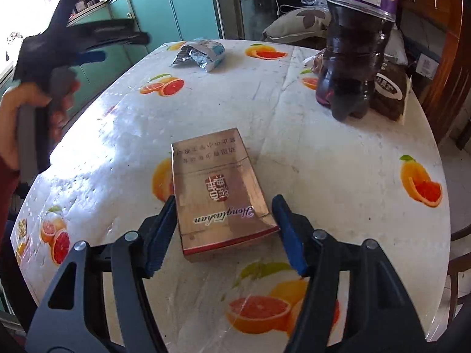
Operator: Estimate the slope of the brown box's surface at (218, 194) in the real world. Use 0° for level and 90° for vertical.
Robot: 2°
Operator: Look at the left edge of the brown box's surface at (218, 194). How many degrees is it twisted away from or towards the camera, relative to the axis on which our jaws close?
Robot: away by 7°
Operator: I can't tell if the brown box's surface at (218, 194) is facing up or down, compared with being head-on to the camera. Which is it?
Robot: up
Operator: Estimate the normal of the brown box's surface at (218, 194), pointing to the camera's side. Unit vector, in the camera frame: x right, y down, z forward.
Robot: (-0.08, -0.51, -0.86)
